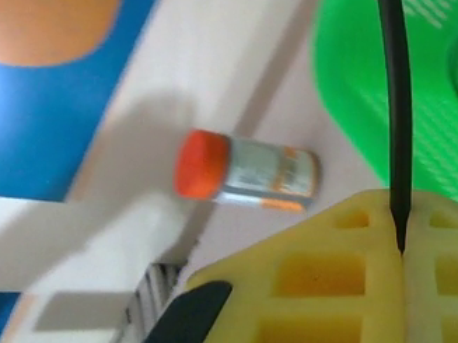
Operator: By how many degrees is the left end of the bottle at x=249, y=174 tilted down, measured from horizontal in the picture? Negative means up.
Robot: -8
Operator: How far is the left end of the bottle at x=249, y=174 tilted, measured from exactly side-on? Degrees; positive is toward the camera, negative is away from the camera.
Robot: 27
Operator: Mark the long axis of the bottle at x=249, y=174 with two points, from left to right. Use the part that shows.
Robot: x=177, y=164 and x=318, y=183
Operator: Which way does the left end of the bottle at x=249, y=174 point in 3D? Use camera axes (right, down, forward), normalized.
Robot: [-0.90, -0.15, -0.41]
